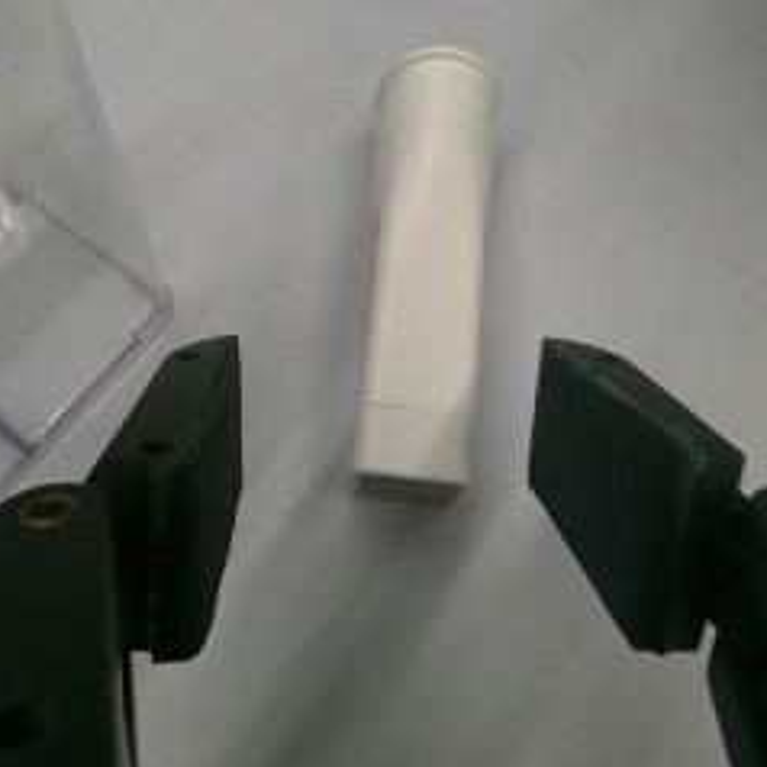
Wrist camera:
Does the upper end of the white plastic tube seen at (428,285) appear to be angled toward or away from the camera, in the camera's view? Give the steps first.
Ends: upper (445,50); lower (412,501)
Axis, lower to upper (right, down, forward): x=0.09, y=-0.92, z=0.39
Result: away
